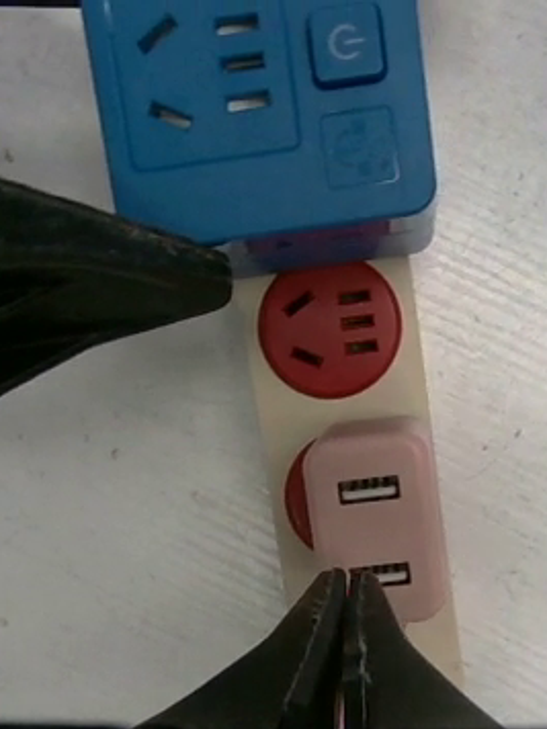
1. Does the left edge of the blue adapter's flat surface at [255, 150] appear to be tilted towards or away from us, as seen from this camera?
Away
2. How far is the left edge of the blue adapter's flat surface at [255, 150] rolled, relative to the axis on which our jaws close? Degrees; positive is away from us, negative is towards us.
3
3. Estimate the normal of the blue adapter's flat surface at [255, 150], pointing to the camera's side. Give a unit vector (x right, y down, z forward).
(-0.18, 0.01, -0.98)
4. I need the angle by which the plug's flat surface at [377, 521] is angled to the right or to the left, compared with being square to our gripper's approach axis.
0°
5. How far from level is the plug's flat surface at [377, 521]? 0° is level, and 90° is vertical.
3°
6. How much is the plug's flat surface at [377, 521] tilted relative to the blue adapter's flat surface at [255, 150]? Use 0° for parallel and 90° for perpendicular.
4°
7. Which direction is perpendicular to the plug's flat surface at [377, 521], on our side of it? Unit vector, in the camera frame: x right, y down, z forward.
(-0.13, -0.05, -0.99)
